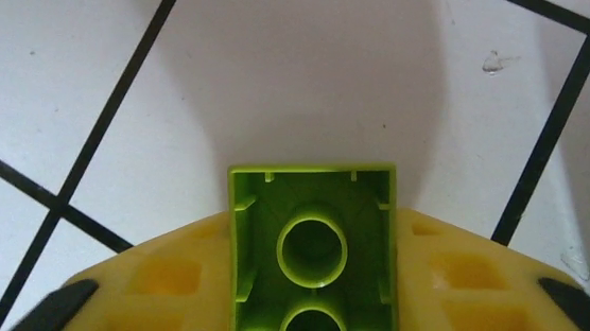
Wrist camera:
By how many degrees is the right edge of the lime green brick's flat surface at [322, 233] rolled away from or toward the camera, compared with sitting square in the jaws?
toward by 4°
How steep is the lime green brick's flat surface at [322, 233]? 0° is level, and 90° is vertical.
4°
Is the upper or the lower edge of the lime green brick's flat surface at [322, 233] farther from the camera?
lower
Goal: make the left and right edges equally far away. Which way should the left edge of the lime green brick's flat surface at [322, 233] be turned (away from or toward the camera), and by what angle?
turn it toward the camera by 2°
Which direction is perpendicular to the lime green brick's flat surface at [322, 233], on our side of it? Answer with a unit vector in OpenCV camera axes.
x=-0.10, y=0.10, z=-0.99
